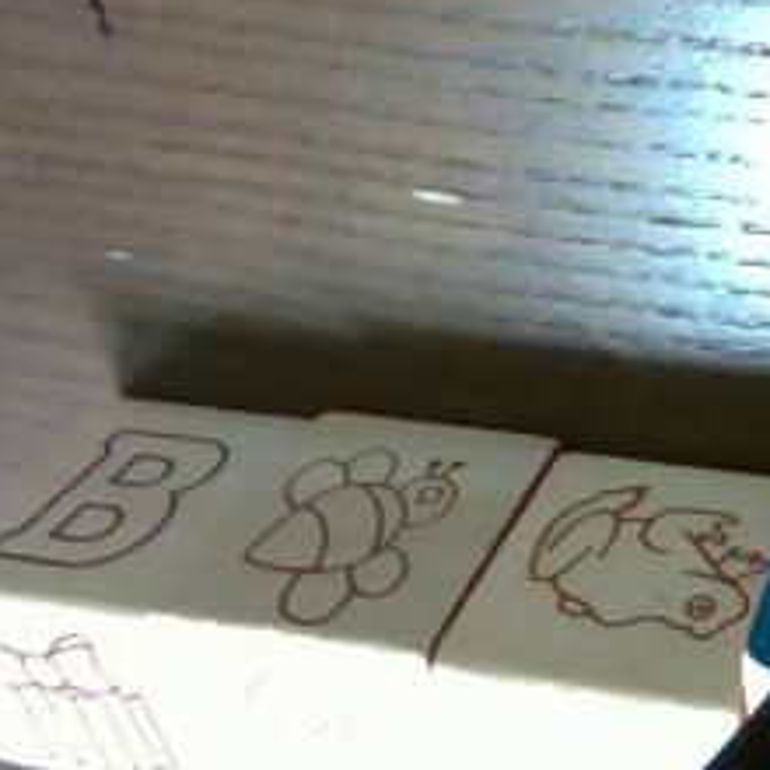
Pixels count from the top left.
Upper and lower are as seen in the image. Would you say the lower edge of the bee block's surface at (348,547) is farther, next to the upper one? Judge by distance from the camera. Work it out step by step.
Normal (right, down, forward): [-0.24, -0.78, -0.58]
Result: nope
